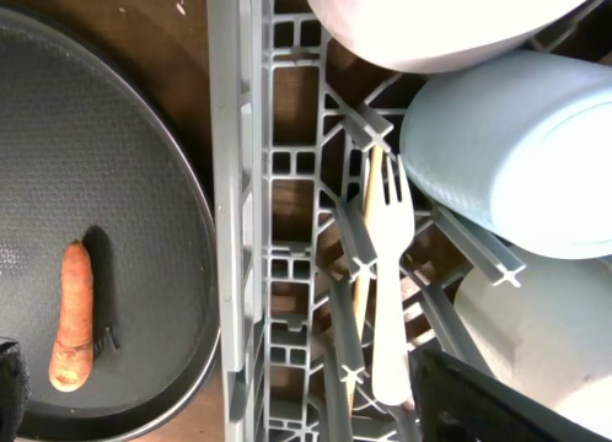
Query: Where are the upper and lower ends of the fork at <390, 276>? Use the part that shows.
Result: <394, 154> and <386, 404>
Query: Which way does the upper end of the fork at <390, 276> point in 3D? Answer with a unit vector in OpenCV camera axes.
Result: (-0.05, -0.92, -0.39)
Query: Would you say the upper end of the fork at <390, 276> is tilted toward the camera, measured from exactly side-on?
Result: yes
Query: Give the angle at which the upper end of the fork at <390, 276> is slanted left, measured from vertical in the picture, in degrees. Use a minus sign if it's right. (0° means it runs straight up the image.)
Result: -2
